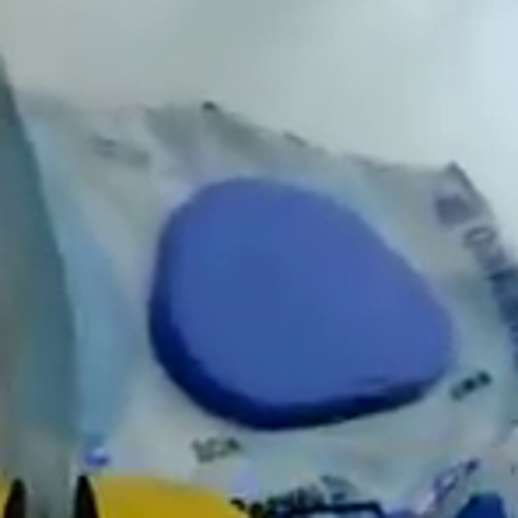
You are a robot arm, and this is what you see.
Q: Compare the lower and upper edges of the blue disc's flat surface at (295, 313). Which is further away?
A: upper
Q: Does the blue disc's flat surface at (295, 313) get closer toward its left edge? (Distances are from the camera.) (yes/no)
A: yes
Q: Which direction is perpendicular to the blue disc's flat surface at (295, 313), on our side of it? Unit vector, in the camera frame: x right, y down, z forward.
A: [0.57, -0.55, -0.61]
